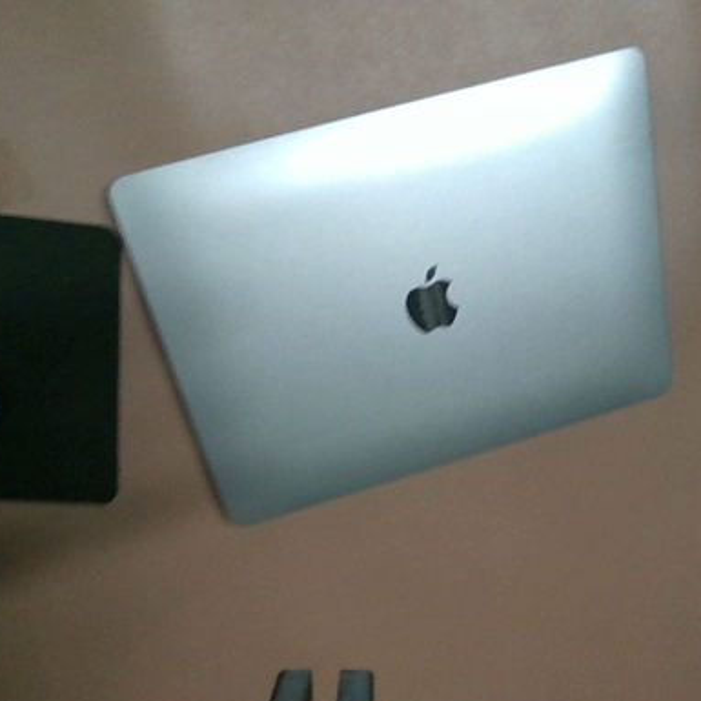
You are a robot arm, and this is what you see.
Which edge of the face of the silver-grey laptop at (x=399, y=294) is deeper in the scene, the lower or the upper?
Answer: The lower edge.
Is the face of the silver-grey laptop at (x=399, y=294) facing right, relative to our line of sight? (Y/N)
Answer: Y
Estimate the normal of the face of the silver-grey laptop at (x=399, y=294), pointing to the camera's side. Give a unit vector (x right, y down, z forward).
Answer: x=0.18, y=0.22, z=-0.96
